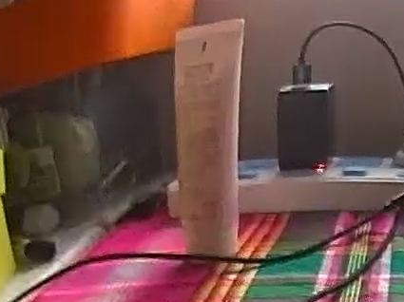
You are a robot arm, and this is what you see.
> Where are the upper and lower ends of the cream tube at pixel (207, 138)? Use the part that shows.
(214, 21) and (208, 257)
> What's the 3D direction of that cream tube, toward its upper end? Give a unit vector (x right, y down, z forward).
(-0.05, -0.99, -0.10)
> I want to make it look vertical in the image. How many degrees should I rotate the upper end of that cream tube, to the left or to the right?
Turn it 2° left
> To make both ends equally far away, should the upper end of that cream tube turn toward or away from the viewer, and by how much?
Turn it 5° away from the viewer
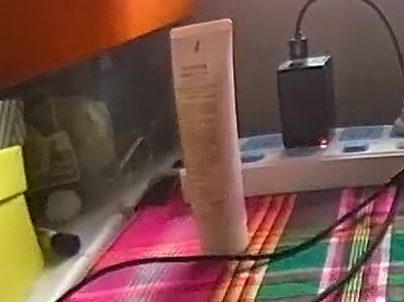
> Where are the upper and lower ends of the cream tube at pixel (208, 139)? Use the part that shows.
(200, 22) and (225, 256)
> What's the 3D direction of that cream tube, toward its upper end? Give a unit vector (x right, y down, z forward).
(-0.17, -0.97, -0.18)
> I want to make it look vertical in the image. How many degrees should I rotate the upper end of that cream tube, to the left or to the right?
Turn it 6° right
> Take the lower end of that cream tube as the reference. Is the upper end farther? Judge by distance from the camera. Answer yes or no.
No
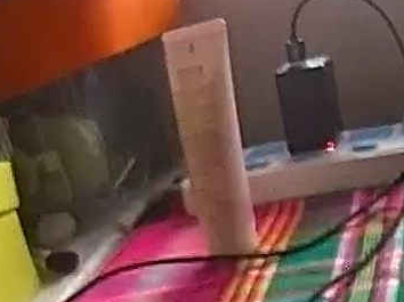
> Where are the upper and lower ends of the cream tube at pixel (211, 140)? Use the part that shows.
(190, 24) and (237, 256)
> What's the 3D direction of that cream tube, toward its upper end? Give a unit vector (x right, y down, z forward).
(-0.25, -0.96, -0.11)
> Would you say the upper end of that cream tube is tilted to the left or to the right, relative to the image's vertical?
Left
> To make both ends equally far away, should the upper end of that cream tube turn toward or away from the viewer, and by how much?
Turn it 6° away from the viewer
